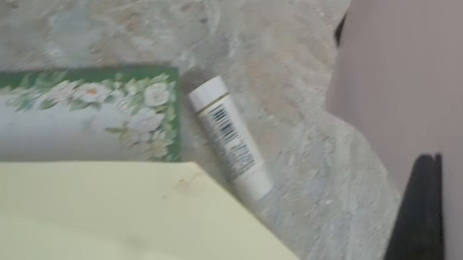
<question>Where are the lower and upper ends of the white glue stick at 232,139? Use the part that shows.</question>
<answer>260,198 and 205,82</answer>
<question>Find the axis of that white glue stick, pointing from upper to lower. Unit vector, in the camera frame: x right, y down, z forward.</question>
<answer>x=0.49, y=0.87, z=0.01</answer>
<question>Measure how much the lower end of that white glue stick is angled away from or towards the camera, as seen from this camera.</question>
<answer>1° away</answer>
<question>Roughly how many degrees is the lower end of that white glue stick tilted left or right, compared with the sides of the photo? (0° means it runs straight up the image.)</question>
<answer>25° right</answer>
